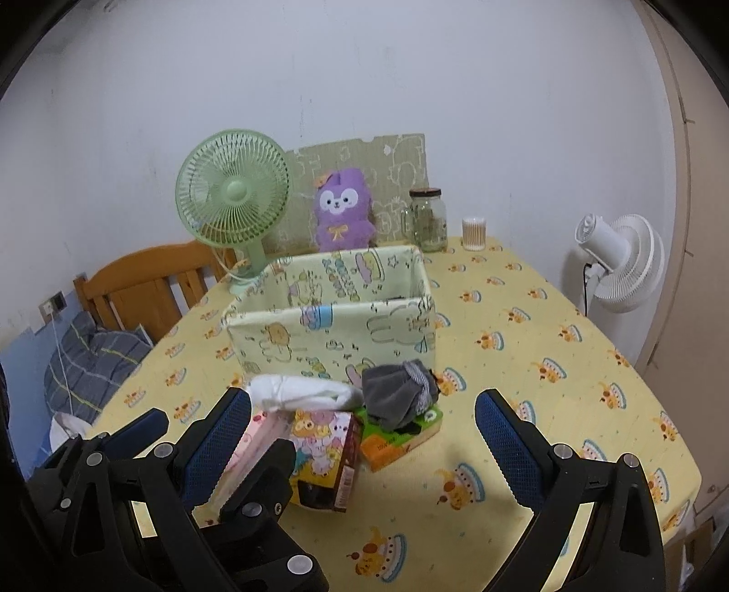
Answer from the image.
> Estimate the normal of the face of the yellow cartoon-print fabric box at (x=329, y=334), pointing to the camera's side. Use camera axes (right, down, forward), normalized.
x=-0.04, y=0.46, z=-0.89
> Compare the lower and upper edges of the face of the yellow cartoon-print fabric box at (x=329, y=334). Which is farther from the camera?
Lower.
